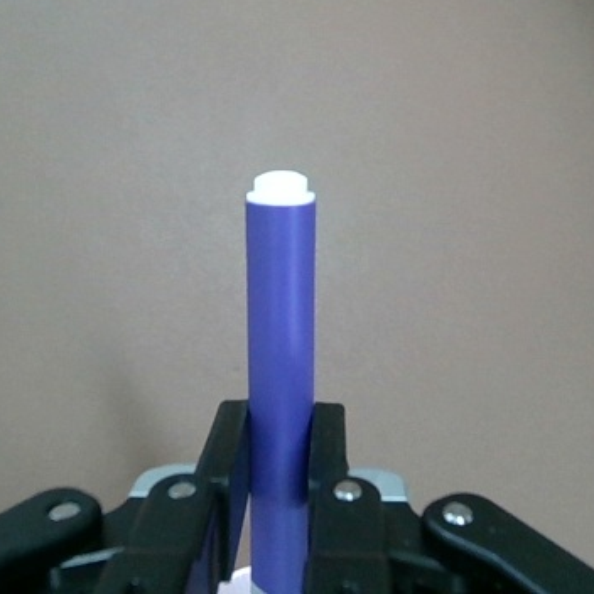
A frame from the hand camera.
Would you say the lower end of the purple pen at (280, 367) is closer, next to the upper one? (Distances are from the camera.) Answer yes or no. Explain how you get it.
Ends: lower (280, 593); upper (280, 171)
Axis, upper to lower (right, down, forward): [0.00, 0.97, 0.25]
Result: No.
